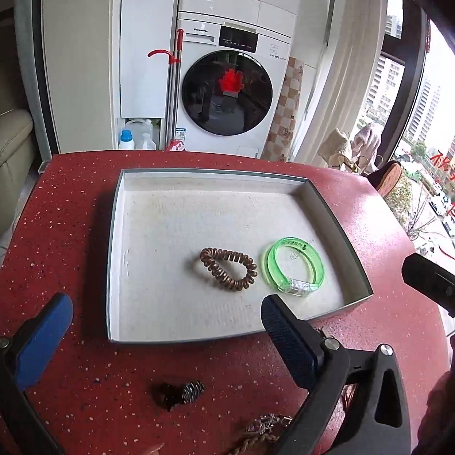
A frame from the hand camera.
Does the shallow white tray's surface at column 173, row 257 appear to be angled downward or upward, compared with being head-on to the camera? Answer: upward
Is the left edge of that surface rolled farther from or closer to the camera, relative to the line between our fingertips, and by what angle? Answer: 2 deg closer to the camera
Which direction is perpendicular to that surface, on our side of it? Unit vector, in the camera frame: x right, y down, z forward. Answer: [0.25, -0.66, -0.71]
